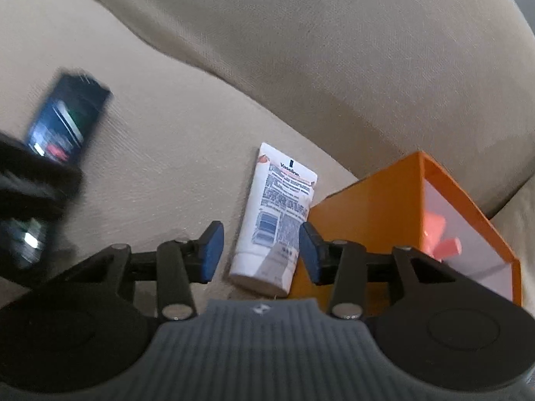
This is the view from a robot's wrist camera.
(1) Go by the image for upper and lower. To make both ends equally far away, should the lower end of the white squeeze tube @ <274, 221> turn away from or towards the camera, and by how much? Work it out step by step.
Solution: Ends: lower <256, 293>; upper <292, 148>
Axis, upper to lower (right, down, forward): (-0.22, 0.81, -0.55)
Result: turn it away from the camera by 32 degrees
